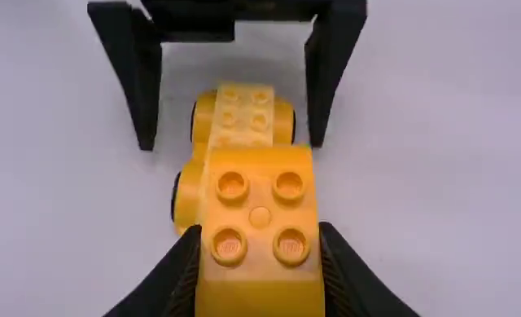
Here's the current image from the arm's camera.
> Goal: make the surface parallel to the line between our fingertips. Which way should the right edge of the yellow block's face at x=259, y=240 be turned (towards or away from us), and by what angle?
turn it towards us by 1 deg
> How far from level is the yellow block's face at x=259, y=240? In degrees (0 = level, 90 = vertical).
7 deg
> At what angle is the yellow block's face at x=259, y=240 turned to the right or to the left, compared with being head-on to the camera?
0 deg
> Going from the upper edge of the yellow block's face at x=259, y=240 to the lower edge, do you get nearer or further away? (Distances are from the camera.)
nearer
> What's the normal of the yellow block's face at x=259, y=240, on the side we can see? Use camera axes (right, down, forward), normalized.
[0.00, -0.43, -0.90]
